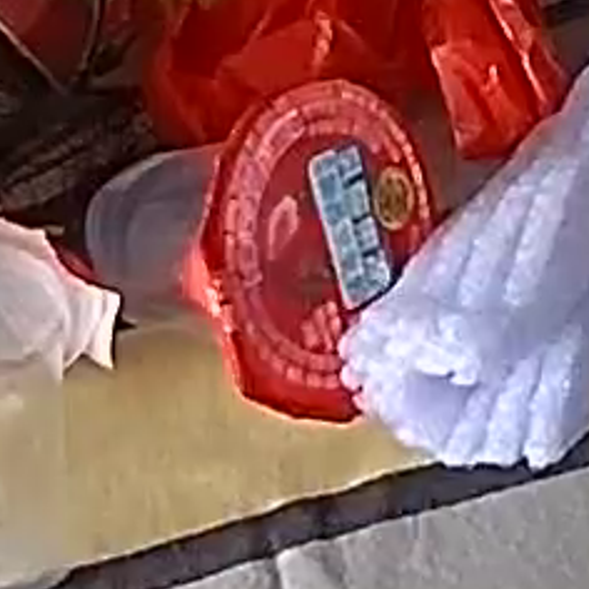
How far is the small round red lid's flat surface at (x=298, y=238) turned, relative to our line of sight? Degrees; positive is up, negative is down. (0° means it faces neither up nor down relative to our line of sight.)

-1

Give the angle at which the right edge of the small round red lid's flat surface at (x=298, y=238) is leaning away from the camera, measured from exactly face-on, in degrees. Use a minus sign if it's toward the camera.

46

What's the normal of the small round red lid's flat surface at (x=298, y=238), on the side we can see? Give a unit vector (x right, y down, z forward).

[0.71, 0.03, -0.70]

